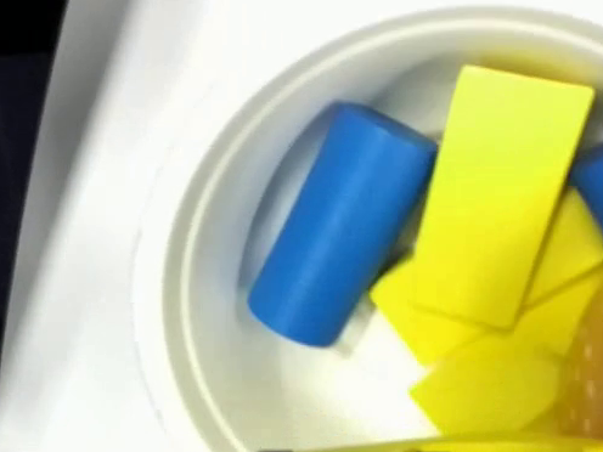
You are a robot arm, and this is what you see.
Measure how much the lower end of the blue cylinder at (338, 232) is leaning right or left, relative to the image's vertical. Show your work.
Ends: lower (283, 336); upper (397, 121)
Result: left by 28°
